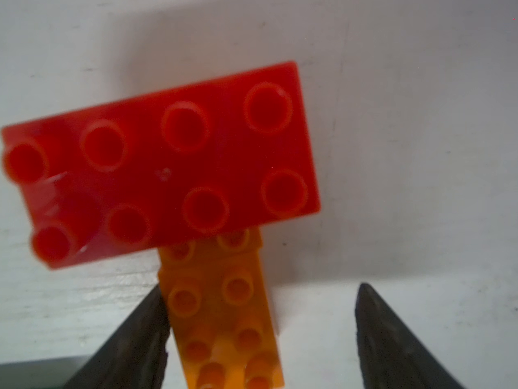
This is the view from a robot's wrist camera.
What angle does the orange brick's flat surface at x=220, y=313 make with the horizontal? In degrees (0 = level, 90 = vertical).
2°

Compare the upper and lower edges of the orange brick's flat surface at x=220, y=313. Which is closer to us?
the upper edge

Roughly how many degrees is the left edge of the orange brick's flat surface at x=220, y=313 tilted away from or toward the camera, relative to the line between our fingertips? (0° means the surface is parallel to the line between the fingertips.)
5° toward the camera

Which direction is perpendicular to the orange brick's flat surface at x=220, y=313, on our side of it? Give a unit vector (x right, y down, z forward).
(0.08, 0.31, -0.95)

